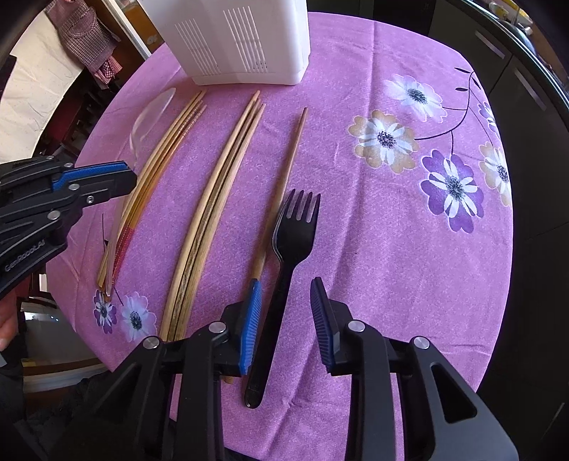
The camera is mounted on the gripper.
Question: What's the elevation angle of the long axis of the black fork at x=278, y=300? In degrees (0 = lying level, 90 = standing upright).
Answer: 4°.

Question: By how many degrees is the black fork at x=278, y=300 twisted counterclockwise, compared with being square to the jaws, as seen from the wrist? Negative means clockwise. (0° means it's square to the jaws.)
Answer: -14

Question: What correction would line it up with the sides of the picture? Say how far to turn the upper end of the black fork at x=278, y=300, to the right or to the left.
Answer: Turn it left by 14°.

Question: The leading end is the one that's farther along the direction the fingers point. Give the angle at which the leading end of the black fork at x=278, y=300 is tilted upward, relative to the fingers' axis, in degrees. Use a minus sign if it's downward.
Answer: 69

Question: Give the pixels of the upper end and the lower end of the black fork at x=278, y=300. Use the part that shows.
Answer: x=304, y=190 and x=250, y=408

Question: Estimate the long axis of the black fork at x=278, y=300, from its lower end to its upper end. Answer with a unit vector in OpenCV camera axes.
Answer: x=0.23, y=-0.97, z=0.12

